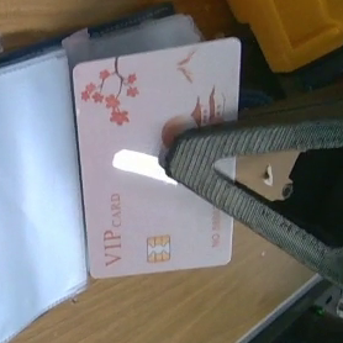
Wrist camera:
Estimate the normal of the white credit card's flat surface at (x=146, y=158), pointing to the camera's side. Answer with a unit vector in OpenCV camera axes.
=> x=0.32, y=0.33, z=-0.89
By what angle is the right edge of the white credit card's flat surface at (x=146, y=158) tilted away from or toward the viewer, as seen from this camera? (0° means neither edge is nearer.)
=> 17 deg away.
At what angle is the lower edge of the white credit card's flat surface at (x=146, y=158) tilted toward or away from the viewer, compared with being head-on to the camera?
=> 18 deg away.
